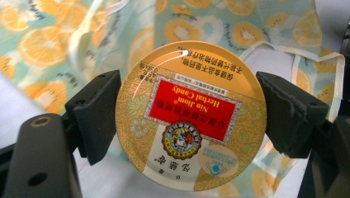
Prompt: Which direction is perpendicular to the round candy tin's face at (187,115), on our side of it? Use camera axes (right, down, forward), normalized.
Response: [-0.02, 0.00, -1.00]

